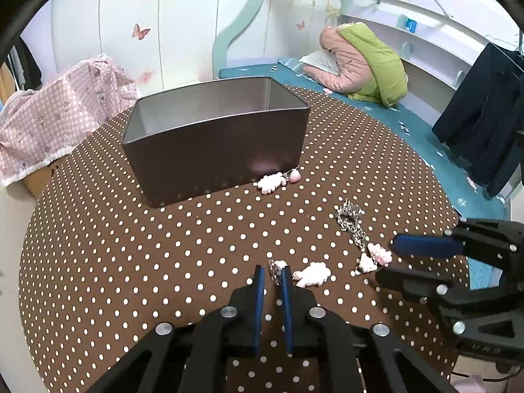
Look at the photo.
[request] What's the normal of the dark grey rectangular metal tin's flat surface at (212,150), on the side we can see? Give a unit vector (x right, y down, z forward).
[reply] [0.35, 0.71, -0.61]
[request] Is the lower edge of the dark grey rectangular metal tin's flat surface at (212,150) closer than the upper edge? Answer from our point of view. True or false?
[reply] false
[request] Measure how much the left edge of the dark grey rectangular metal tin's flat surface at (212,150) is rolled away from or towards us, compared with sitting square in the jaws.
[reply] towards by 22°
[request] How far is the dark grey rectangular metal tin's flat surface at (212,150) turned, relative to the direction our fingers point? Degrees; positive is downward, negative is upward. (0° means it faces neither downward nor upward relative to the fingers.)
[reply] 41
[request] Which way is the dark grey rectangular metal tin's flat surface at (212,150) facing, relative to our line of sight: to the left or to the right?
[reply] right
